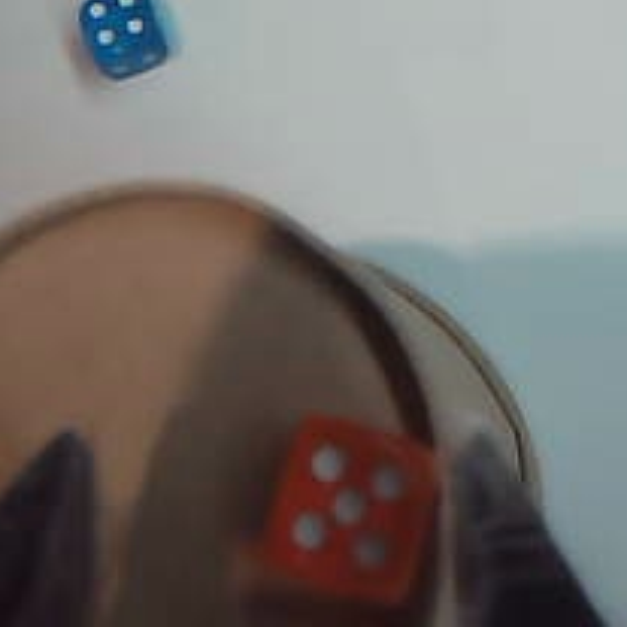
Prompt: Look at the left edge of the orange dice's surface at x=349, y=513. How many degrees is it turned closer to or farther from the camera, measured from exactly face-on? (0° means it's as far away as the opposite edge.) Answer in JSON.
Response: {"direction": "farther", "degrees": 6}

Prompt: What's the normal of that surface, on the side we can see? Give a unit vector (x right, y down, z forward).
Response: (-0.13, -0.14, -0.98)

